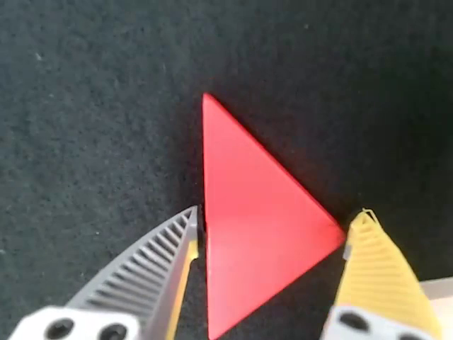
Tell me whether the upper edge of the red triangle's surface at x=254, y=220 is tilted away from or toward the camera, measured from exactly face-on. toward
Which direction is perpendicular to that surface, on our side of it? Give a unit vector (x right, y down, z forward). [-0.01, 0.36, -0.93]
